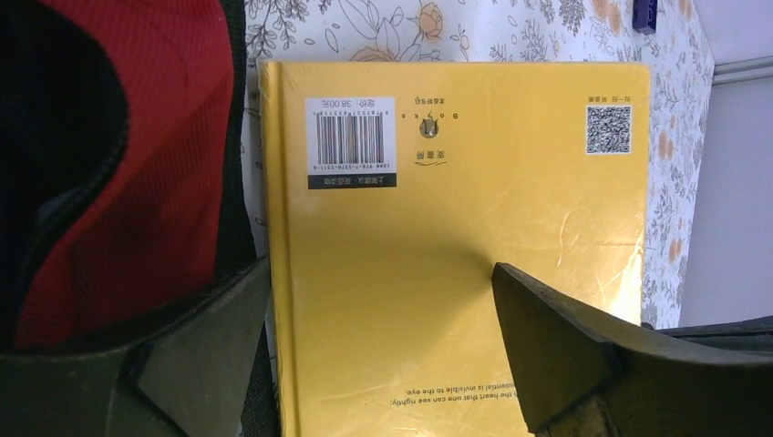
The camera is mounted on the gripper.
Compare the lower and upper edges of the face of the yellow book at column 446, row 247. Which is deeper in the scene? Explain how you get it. Normal (right, down, forward): (0.15, 0.09, -0.98)
Result: lower
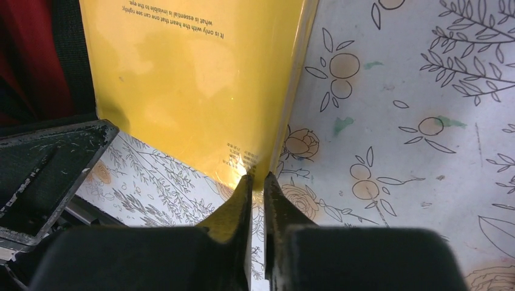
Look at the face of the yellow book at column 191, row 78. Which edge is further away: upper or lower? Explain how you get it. Normal (right, down, forward): (-0.48, 0.37, -0.80)
Result: lower
